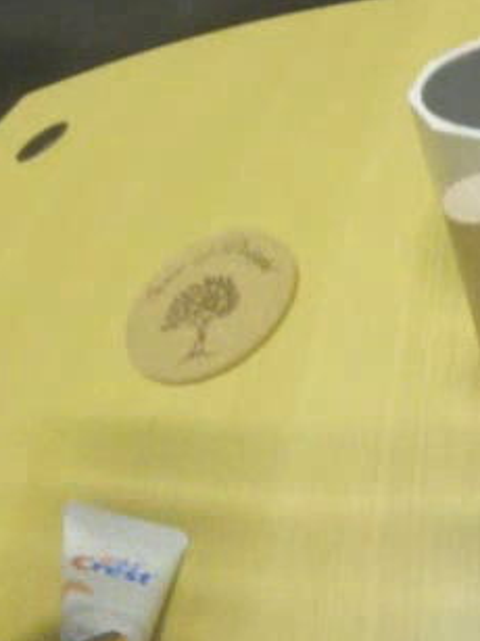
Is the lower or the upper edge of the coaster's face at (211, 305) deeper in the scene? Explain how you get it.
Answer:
Normal (right, down, forward): (-0.42, -0.59, -0.69)
Result: Upper.
